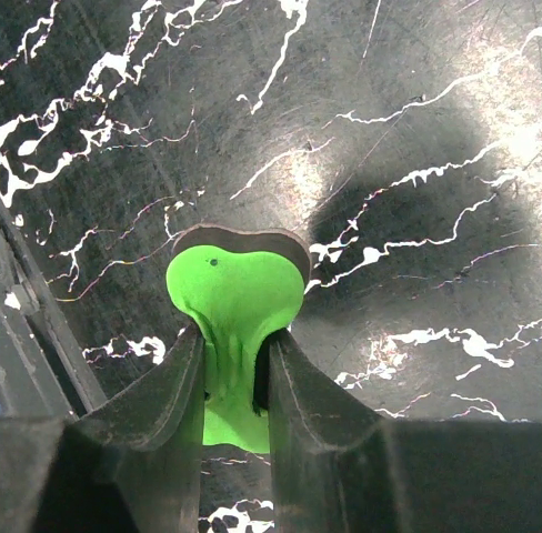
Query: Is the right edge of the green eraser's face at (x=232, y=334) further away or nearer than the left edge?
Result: nearer
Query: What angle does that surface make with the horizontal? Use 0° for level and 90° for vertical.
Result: 21 degrees
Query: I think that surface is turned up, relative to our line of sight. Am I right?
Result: no
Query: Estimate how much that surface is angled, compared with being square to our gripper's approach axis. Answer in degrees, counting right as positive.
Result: -9
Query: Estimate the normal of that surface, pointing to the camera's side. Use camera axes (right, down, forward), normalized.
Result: (-0.08, 0.49, -0.87)
